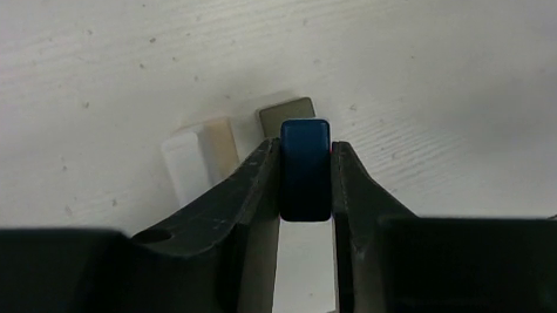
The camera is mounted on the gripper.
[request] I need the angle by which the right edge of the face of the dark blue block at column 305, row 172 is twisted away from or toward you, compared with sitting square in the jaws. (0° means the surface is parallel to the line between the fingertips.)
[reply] away by 4 degrees
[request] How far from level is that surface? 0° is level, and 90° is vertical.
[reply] 12 degrees
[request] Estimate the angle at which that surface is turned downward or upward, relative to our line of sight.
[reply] up by 1 degree
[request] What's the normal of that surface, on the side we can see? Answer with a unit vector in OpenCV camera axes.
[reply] x=-0.02, y=-0.06, z=-1.00
